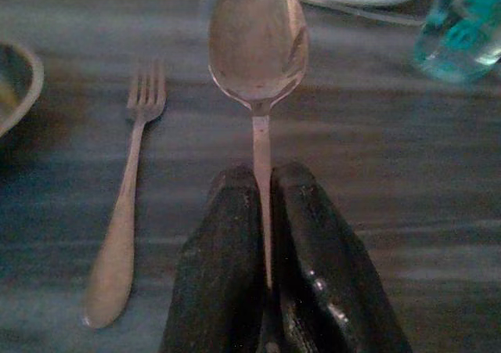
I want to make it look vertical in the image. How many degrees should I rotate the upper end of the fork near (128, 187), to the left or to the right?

Turn it left by 11°

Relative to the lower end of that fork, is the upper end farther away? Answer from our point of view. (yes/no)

Yes

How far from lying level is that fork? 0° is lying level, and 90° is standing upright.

0°

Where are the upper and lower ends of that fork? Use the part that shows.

(153, 60) and (100, 329)

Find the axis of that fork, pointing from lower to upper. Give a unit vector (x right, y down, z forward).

[-0.12, -0.74, 0.66]

